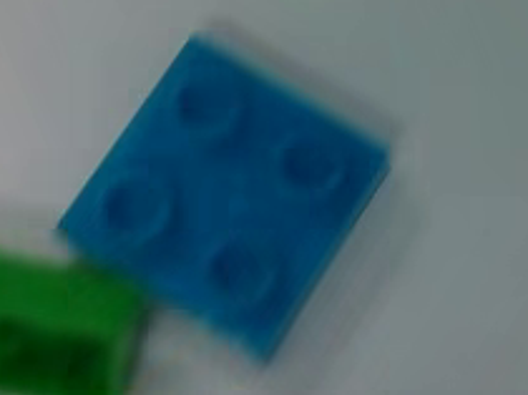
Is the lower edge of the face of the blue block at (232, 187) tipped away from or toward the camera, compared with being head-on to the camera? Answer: Toward.
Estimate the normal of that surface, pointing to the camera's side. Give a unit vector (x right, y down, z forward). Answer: (-0.02, -0.21, -0.98)
